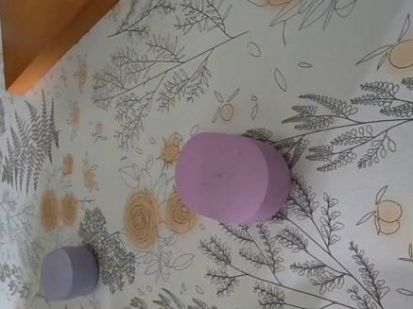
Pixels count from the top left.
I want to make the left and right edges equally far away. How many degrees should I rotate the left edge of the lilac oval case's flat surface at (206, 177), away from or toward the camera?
Turn it toward the camera by 42 deg
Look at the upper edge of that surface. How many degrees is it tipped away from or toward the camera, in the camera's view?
Away by 5 deg
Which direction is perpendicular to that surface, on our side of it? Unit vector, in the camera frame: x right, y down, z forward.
(-0.67, -0.11, -0.73)
